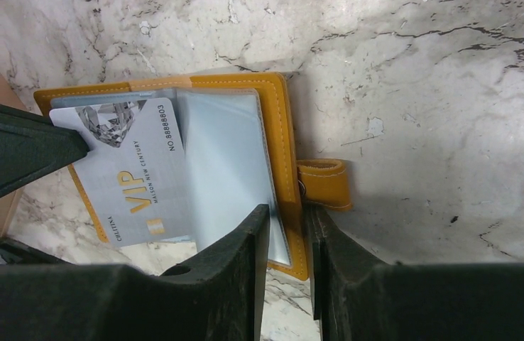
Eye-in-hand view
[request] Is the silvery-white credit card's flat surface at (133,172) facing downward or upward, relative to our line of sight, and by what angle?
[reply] Downward by 28 degrees
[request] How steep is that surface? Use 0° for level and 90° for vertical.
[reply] 37 degrees
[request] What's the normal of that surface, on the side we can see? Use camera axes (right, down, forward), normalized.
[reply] x=0.05, y=0.44, z=-0.89
